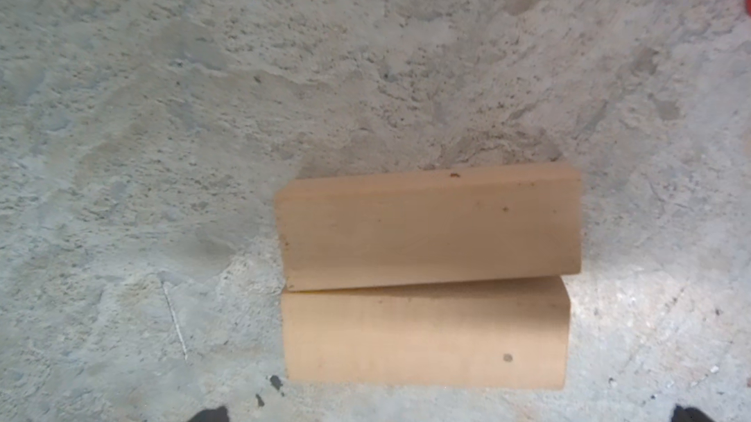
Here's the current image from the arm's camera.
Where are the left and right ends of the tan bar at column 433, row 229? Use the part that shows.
column 275, row 239 and column 584, row 220
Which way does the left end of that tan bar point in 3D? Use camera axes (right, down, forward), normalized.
[-0.97, 0.05, 0.22]
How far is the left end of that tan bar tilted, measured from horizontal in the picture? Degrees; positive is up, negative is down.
-3
